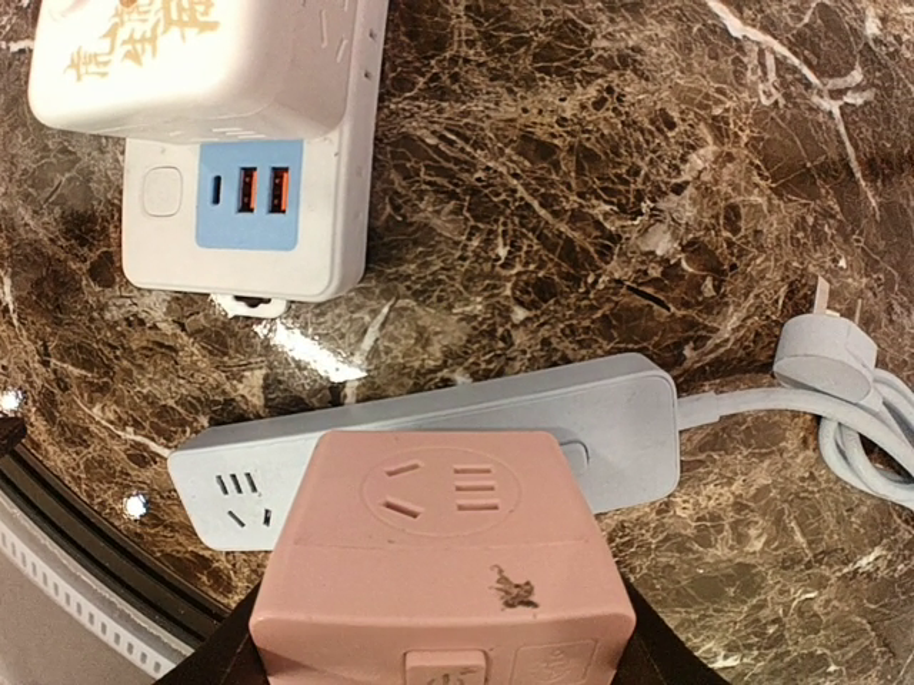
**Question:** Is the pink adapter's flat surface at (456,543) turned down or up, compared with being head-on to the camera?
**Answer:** up

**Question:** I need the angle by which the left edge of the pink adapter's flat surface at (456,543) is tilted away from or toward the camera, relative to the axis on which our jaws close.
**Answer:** 2 deg toward

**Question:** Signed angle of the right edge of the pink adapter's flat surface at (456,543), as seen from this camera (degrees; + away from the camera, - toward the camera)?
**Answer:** 3

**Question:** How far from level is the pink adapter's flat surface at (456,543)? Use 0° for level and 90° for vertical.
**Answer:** 86 deg

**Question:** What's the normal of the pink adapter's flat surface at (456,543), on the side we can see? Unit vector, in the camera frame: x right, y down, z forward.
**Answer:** [0.04, -0.95, -0.32]

